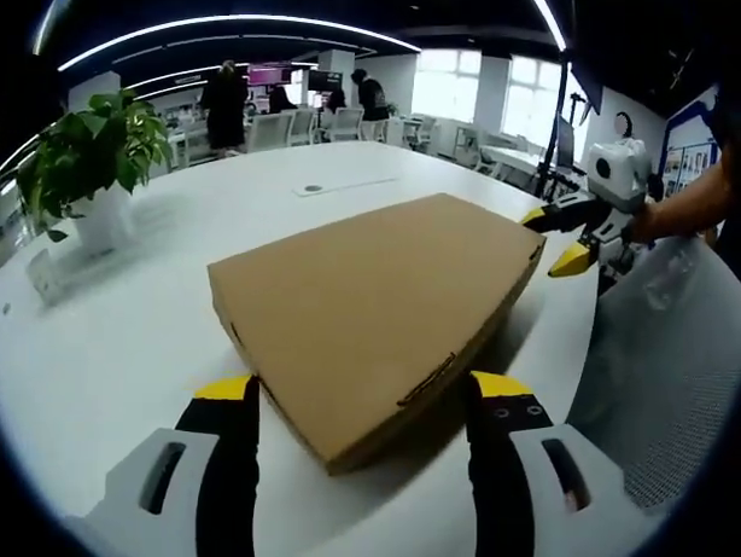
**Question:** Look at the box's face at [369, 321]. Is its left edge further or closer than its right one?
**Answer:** closer

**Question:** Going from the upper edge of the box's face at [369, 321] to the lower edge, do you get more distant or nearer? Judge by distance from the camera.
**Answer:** nearer

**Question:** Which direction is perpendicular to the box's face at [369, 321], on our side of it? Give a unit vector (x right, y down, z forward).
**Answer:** [0.17, -0.76, -0.63]

